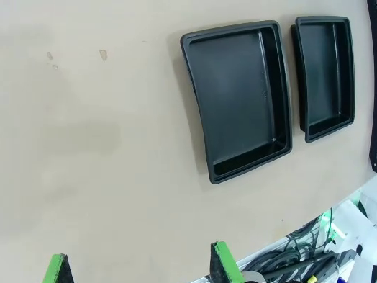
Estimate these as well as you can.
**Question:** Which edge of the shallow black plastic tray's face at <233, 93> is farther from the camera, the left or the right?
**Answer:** right

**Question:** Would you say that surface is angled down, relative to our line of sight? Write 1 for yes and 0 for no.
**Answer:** 1

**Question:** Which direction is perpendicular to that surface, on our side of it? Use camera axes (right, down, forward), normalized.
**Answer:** x=0.37, y=0.32, z=-0.87

